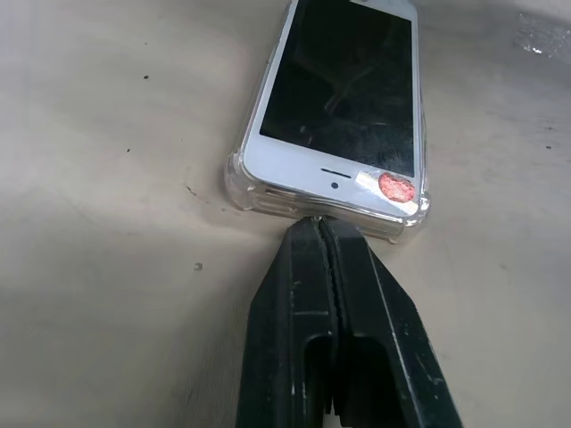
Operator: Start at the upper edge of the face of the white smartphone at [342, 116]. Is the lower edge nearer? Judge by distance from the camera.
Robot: Yes.
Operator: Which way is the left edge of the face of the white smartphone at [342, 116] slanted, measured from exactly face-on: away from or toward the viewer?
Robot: Toward.
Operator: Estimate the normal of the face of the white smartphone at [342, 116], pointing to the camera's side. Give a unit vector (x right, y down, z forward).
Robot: [0.17, -0.46, -0.87]
